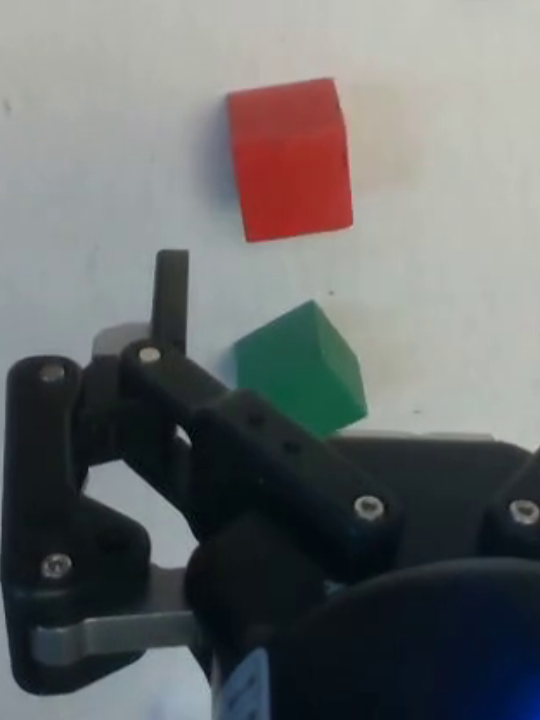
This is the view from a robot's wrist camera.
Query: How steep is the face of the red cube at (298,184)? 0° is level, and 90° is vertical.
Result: 1 deg
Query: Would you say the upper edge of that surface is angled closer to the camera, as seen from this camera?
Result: yes
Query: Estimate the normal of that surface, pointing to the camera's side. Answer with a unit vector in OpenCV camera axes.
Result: [0.06, 0.63, -0.77]
